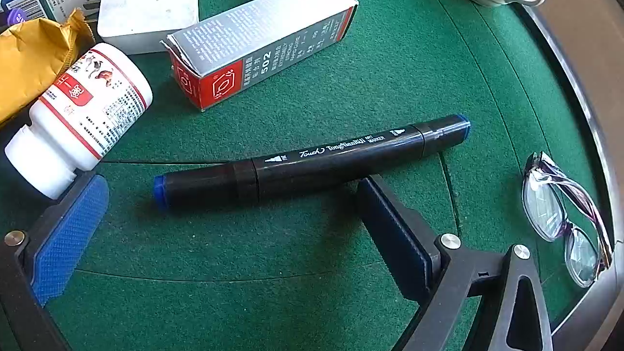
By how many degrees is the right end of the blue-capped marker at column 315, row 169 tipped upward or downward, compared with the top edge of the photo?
13 deg up
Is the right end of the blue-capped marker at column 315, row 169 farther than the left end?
yes
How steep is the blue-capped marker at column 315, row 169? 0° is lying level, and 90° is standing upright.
1 deg
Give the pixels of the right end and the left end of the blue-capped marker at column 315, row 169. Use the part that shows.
column 470, row 122 and column 153, row 198
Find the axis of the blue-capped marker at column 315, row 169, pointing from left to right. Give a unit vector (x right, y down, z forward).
x=0.93, y=-0.21, z=0.29
